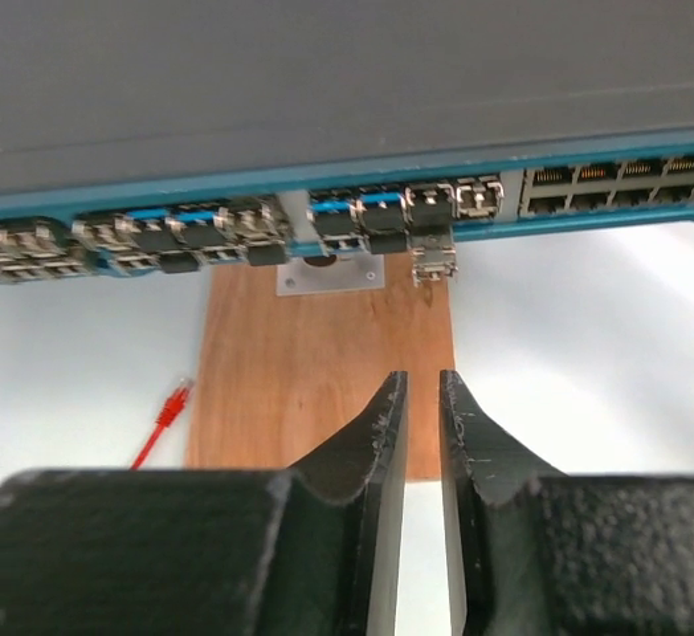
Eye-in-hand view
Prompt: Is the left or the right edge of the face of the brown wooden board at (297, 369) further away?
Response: left

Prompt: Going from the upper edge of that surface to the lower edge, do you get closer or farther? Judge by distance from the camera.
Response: closer

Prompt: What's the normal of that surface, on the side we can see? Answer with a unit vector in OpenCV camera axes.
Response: (-0.14, -0.45, -0.88)

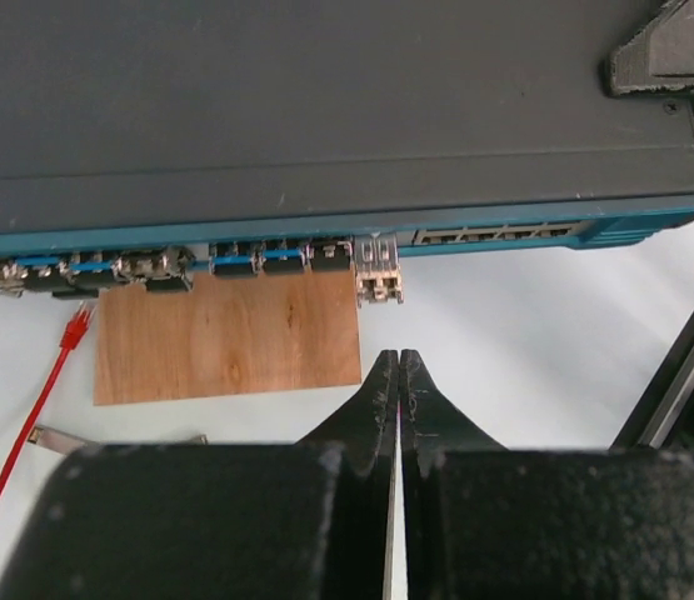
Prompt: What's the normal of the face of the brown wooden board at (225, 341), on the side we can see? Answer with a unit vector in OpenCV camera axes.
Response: (0.03, -0.20, -0.98)

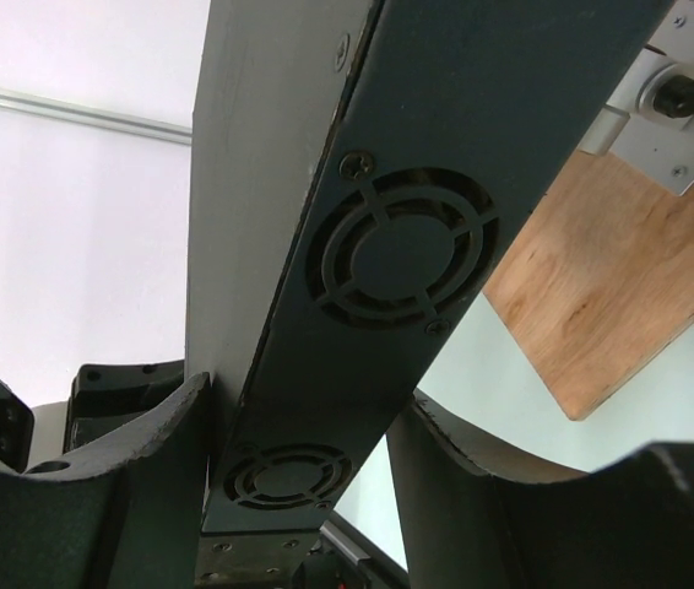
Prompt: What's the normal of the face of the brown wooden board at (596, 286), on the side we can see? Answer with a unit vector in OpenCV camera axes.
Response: (-0.90, -0.09, -0.42)

